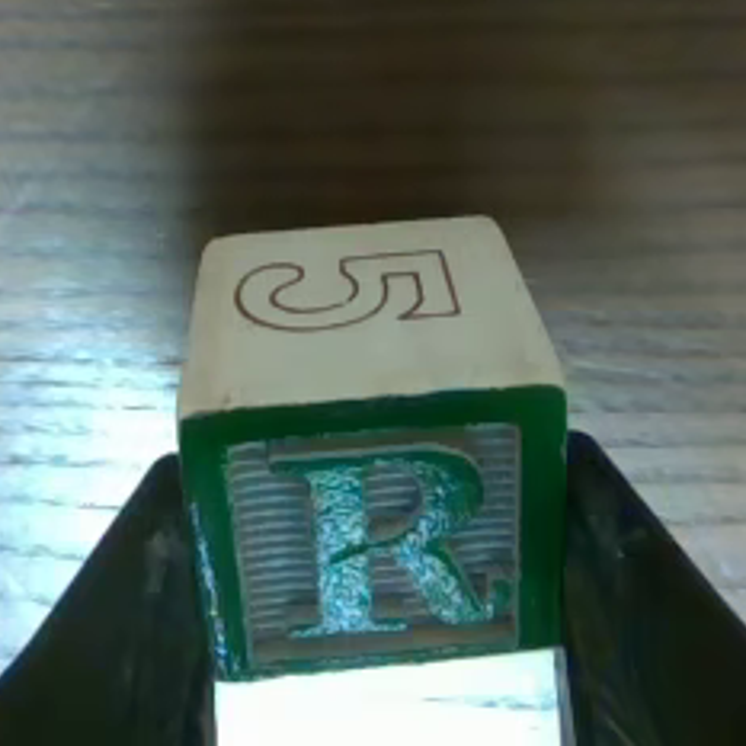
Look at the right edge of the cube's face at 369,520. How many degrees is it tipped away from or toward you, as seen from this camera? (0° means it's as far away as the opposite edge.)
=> 5 degrees away from me.
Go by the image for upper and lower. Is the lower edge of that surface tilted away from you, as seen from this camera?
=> Yes.
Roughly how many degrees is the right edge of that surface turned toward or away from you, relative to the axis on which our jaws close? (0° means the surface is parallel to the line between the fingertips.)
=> 4 degrees away from me.
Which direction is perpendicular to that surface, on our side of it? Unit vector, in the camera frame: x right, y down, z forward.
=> x=0.08, y=0.47, z=-0.88
